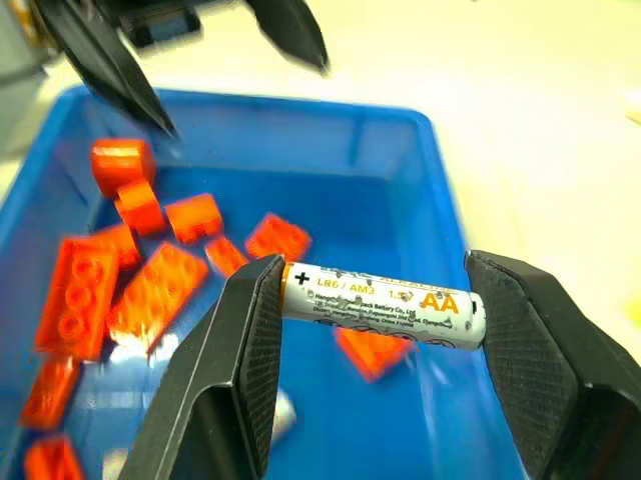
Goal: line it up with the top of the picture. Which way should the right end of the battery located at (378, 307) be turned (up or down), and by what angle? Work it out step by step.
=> Ends: right (485, 328); left (280, 287)
Result: Turn it 11 deg up.
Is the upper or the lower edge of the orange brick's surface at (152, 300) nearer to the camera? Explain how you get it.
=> Normal (right, down, forward): x=0.17, y=-0.49, z=-0.85
Result: The lower edge.
